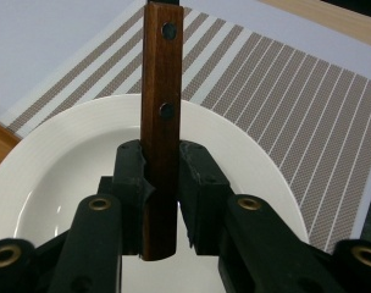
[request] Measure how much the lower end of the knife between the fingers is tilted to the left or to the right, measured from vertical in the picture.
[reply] 0 degrees.
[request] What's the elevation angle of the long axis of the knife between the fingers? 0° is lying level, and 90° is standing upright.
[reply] 40 degrees.
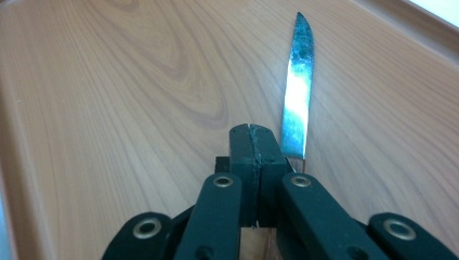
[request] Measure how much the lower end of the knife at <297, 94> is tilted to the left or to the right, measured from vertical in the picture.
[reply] 5 degrees to the left.
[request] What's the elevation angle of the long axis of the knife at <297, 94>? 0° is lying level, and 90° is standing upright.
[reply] 0 degrees.
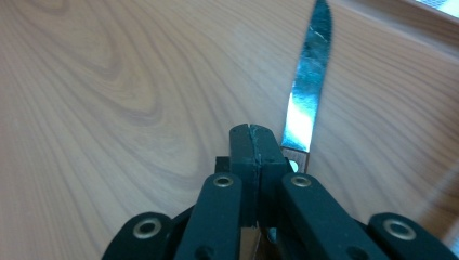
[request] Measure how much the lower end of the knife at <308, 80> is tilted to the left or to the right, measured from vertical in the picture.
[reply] 13 degrees to the left.
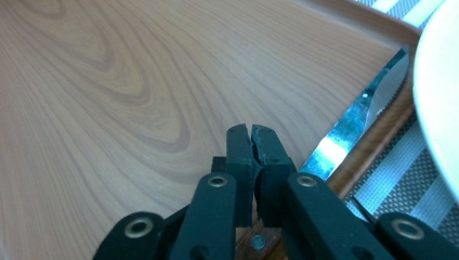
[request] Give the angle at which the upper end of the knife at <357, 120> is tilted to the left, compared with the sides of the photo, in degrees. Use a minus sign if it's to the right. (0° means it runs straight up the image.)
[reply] -40
